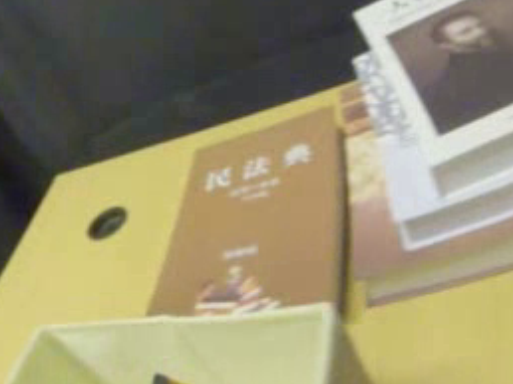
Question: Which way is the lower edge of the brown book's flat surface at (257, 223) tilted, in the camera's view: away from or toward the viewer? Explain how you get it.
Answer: Normal (right, down, forward): x=-0.48, y=-0.66, z=-0.58
Result: Toward.

